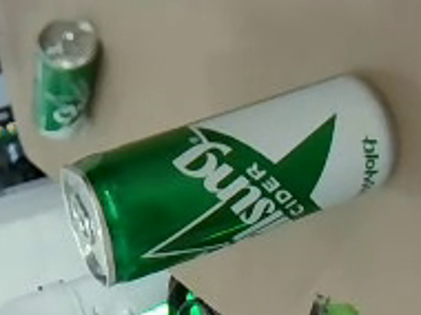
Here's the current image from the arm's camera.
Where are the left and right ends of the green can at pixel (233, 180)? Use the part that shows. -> (75, 241) and (389, 115)
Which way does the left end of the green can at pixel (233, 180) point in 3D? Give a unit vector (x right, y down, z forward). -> [-0.86, 0.33, -0.38]
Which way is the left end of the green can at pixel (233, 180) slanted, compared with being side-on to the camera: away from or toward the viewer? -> toward the viewer
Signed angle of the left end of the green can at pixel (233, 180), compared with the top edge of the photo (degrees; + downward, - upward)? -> 22
